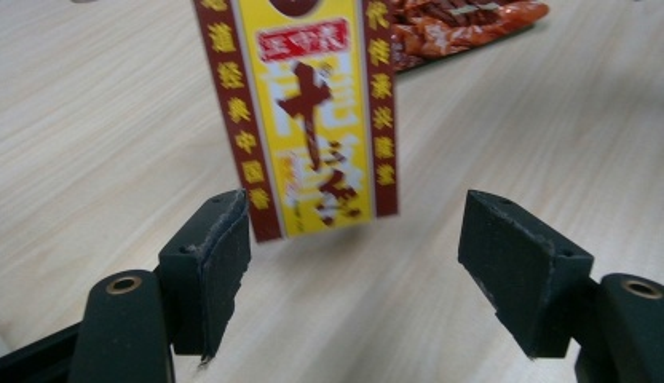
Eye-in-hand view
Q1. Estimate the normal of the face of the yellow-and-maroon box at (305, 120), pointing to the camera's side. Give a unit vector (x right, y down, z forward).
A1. (0.14, 0.38, -0.91)

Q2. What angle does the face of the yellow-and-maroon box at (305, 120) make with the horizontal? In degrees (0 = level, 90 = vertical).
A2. 58°

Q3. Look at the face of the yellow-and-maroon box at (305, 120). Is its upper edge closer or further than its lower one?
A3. closer

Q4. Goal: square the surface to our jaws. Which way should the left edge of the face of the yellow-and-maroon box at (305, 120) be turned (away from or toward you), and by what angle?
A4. turn it away from me by 7°

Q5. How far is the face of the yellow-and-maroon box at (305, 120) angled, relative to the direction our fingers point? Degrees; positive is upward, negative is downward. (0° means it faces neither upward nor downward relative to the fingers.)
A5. -5

